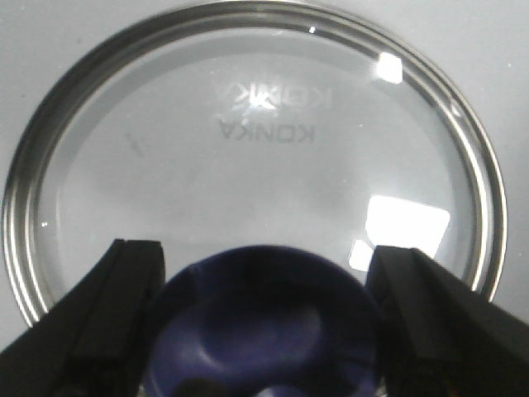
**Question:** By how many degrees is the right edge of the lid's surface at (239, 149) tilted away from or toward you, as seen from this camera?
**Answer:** 4 degrees toward

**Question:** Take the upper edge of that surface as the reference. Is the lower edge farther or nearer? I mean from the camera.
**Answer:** farther

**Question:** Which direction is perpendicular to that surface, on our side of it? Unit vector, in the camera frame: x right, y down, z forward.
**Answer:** (0.00, 0.32, -0.95)

